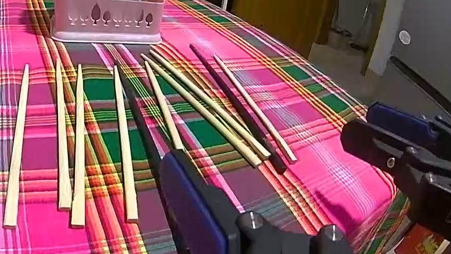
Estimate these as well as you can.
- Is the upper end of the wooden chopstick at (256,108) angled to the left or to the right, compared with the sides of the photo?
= left
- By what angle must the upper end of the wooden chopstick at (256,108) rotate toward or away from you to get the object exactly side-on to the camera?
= turn it 46° toward me
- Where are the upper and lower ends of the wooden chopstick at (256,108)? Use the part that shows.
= (212,55) and (295,163)
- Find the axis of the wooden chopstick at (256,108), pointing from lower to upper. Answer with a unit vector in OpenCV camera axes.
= x=-0.39, y=-0.60, z=0.69
